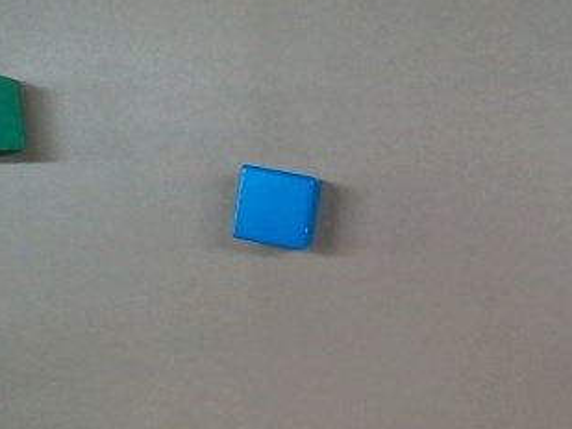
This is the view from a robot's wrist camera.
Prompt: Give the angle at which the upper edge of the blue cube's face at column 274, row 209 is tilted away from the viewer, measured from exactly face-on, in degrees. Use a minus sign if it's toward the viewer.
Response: -2

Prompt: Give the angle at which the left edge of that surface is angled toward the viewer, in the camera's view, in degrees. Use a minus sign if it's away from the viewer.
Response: -11

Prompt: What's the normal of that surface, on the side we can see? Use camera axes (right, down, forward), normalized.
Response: [-0.18, 0.03, -0.98]

